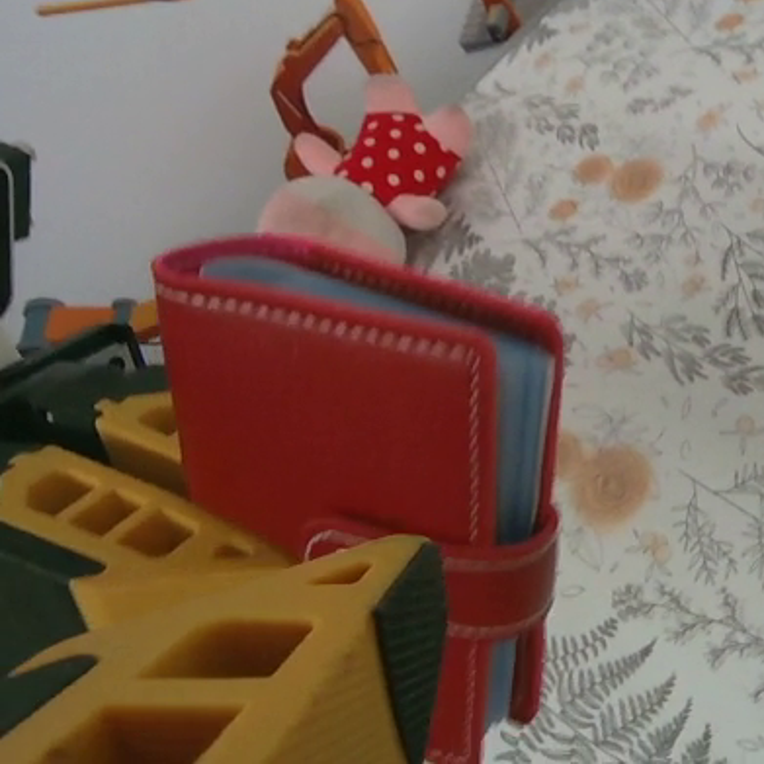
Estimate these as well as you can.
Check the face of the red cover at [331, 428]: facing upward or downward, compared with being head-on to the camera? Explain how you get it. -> Normal (right, down, forward): (-0.51, 0.49, -0.71)
Result: down
